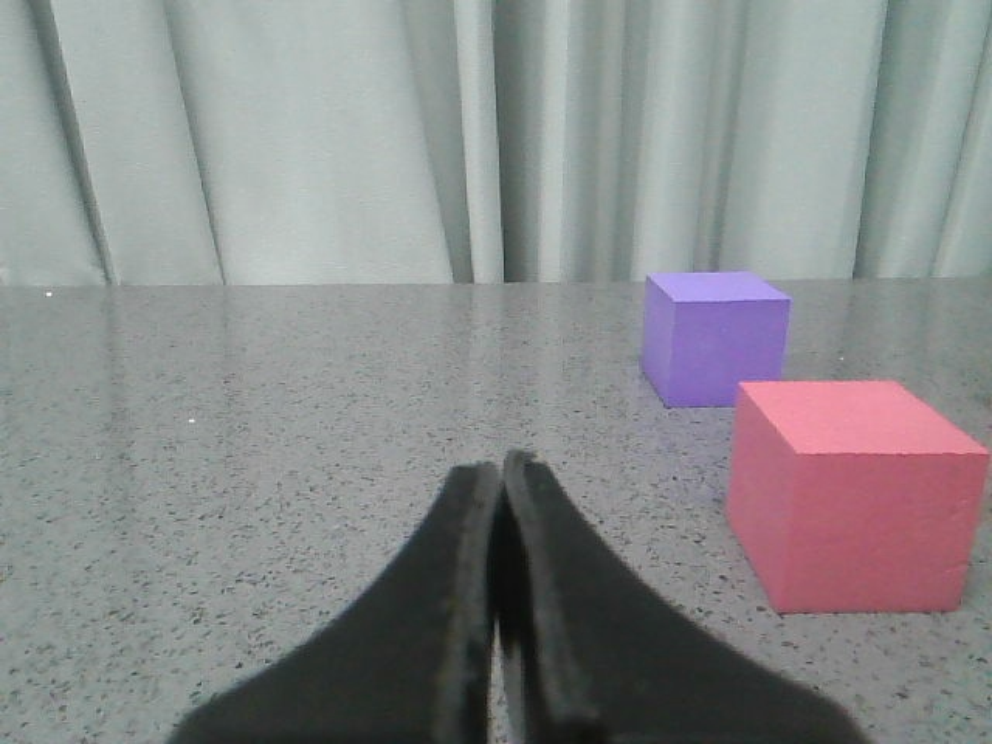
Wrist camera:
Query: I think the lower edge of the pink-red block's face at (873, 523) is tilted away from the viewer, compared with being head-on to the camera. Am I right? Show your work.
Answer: Normal (right, down, forward): (-0.02, 0.35, -0.94)
Result: yes
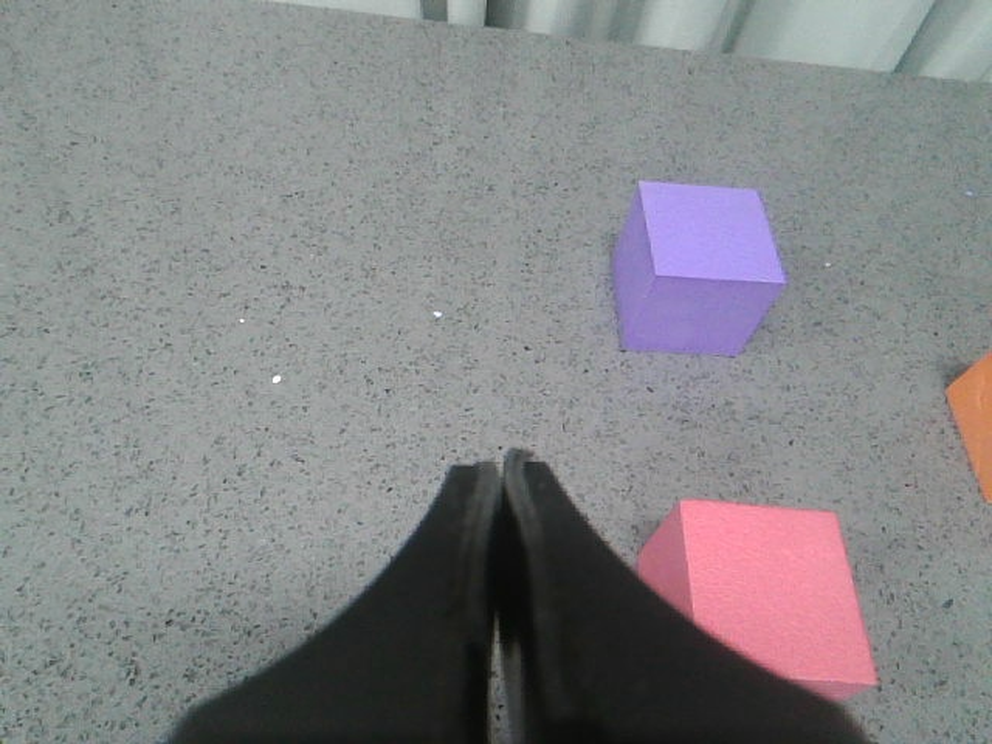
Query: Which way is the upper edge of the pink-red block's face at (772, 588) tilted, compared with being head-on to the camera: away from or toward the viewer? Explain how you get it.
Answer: Normal (right, down, forward): (0.10, -0.54, -0.83)
Result: away from the viewer
